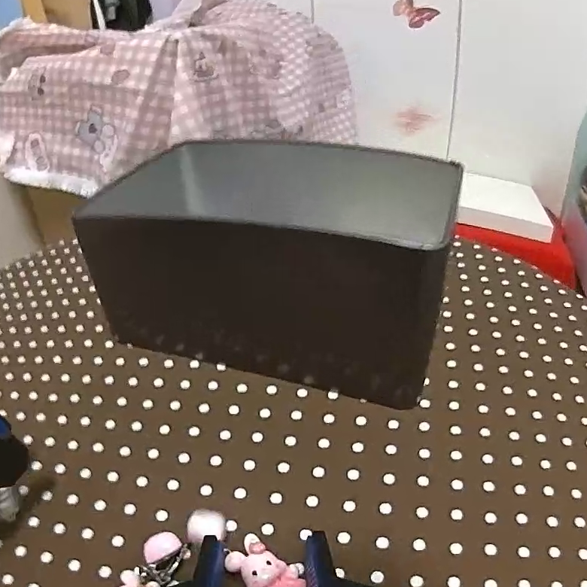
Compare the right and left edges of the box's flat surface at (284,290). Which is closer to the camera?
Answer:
The right edge.
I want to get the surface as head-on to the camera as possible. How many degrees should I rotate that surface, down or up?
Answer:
Turn it up by 35°.
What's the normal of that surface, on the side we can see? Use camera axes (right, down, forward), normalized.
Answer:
[-0.35, 0.54, -0.76]
